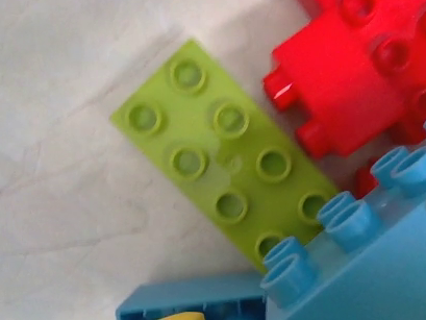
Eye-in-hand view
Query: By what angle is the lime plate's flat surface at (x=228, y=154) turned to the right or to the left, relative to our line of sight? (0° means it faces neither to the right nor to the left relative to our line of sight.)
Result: 7 degrees to the left.
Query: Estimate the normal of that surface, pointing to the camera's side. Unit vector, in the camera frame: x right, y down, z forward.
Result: [-0.16, 0.03, -0.99]
